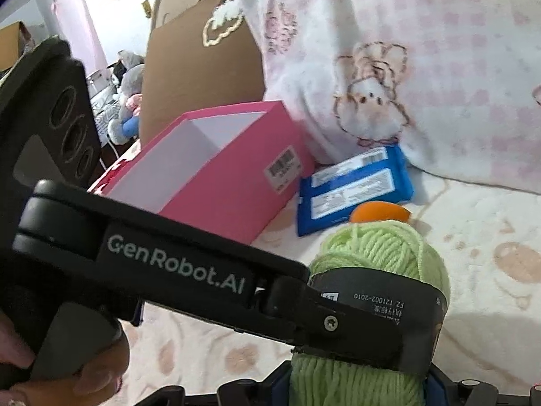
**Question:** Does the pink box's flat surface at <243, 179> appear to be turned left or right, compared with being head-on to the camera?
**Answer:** Right.

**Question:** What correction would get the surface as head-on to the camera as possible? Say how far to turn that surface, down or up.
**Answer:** Turn it up by 8°.

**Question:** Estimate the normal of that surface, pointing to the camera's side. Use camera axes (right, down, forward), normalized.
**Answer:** [0.60, 0.17, -0.78]

